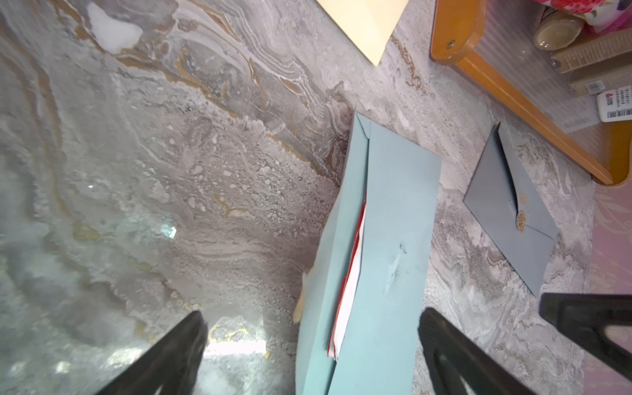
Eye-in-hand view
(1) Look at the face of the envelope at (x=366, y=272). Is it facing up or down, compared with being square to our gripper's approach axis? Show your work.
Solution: Normal (right, down, forward): x=0.49, y=0.02, z=-0.87
Fingers: x=-0.01, y=-0.46, z=0.89
Result: Up.
